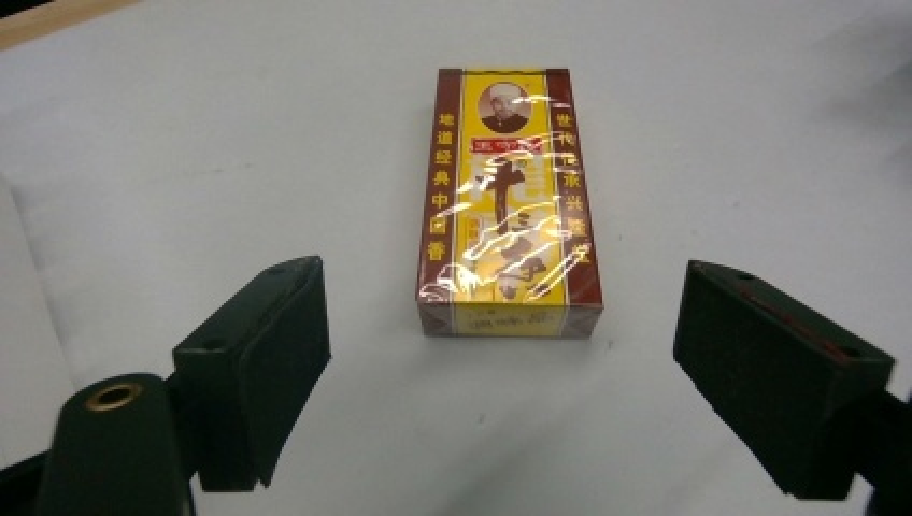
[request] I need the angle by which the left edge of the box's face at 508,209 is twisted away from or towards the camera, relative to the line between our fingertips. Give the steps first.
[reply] Normal (right, down, forward): [-0.02, -0.55, -0.84]
Line between the fingertips: [1.00, 0.01, 0.00]
Result: 1° away from the camera
